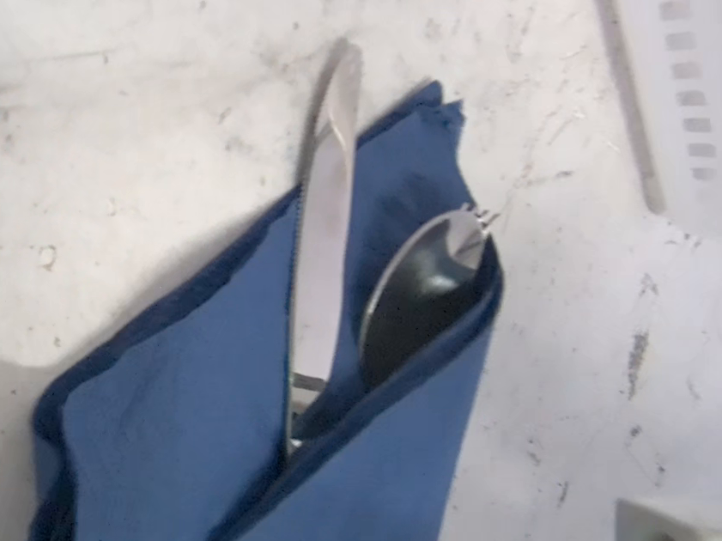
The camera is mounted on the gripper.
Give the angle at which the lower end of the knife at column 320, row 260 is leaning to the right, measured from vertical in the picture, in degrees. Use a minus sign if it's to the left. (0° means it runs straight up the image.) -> -7
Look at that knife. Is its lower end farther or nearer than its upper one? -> nearer
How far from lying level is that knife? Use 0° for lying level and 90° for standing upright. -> 3 deg
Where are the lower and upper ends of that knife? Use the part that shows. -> column 295, row 457 and column 348, row 42
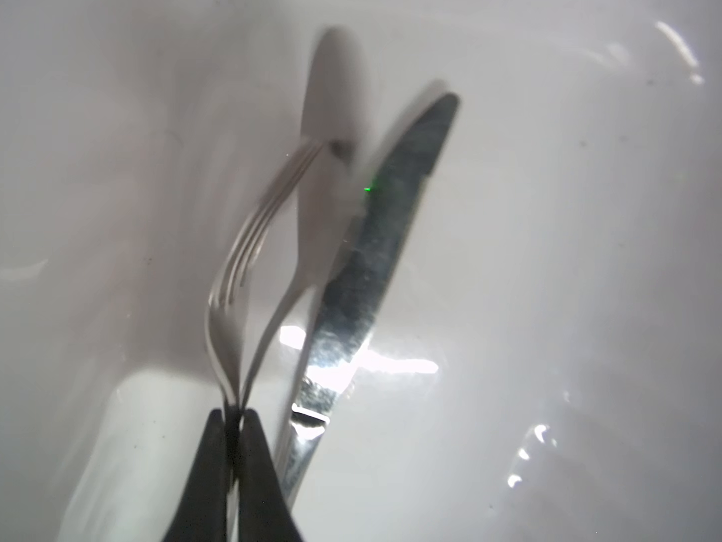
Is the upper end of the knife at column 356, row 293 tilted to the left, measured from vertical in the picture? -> no
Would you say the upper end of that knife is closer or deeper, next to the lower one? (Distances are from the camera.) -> closer
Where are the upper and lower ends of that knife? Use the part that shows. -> column 434, row 89 and column 276, row 497
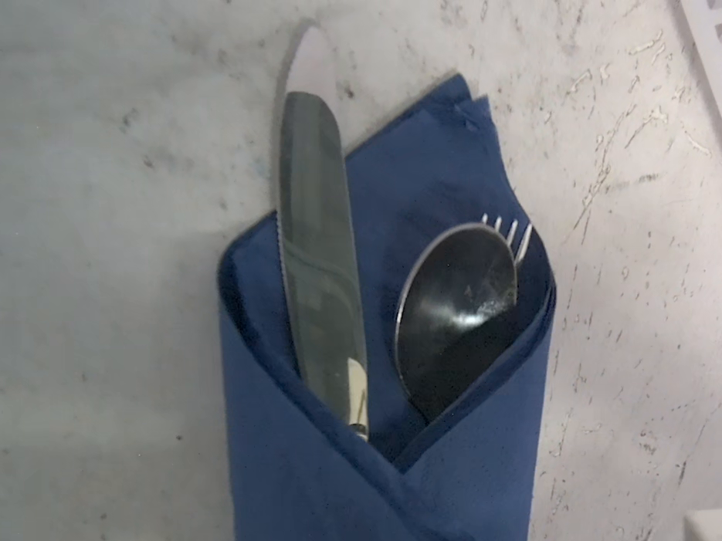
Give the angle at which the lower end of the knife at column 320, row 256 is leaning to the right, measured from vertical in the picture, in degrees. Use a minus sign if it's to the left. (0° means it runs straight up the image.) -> 6
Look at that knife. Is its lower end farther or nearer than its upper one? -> nearer
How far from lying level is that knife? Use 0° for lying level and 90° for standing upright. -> 8 deg
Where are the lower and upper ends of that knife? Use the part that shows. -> column 339, row 442 and column 295, row 23
